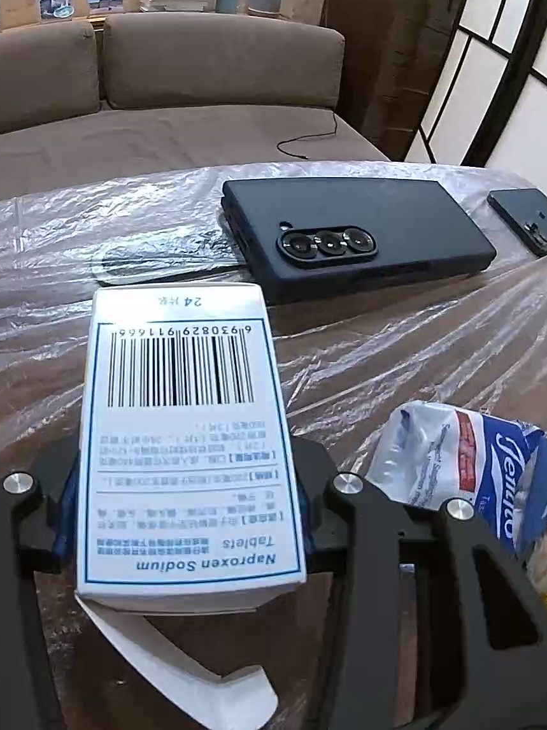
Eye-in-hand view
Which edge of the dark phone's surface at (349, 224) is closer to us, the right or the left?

The left edge

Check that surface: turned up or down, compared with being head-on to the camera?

Up

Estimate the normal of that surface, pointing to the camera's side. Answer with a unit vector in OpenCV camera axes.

x=0.27, y=-0.46, z=-0.84

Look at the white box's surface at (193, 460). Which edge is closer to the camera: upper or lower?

The lower edge

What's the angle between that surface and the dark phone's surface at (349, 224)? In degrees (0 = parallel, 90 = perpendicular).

3°

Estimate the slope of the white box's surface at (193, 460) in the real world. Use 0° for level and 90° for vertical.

1°

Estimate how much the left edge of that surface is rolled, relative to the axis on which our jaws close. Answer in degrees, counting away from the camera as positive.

-1

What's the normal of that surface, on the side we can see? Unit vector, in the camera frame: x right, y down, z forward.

x=0.22, y=-0.50, z=-0.84

